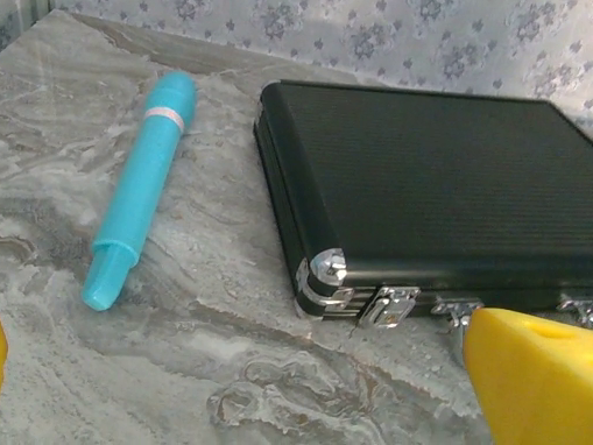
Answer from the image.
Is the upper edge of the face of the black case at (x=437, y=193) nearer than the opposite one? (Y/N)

N

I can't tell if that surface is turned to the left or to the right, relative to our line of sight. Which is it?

To the right

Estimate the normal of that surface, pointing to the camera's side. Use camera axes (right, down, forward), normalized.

(0.25, -0.65, -0.72)

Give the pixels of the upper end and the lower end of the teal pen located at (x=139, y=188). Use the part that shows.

(x=183, y=72) and (x=93, y=309)

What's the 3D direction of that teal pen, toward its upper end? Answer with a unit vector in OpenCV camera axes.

(0.04, -0.78, 0.63)

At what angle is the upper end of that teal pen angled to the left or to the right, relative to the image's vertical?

To the right by 21°

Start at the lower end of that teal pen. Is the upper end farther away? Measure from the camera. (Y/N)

Y

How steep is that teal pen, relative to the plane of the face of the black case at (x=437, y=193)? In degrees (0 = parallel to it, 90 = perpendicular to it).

3°

